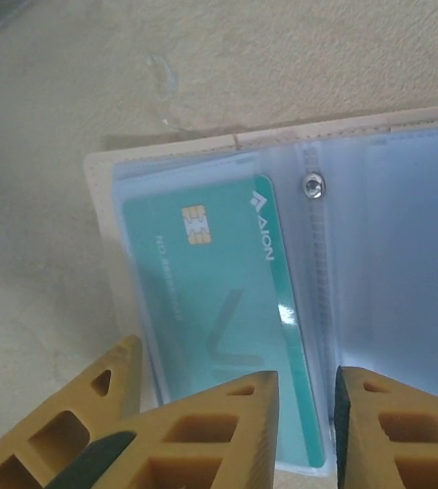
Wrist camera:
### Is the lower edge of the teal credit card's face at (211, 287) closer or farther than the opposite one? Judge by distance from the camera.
Farther

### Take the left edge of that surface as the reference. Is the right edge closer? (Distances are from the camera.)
Yes

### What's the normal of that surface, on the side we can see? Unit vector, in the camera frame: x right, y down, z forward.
(-0.63, 0.21, -0.75)

